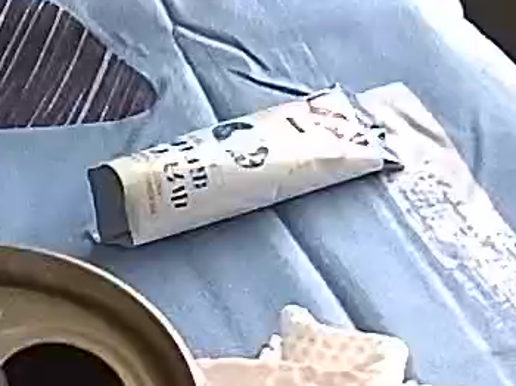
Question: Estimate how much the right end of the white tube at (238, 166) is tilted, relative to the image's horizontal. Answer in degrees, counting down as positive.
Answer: -19

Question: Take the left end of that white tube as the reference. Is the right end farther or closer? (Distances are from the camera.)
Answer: Farther

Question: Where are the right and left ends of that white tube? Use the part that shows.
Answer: (382, 116) and (92, 216)

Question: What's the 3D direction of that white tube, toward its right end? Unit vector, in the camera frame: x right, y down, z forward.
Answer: (0.72, -0.26, 0.65)

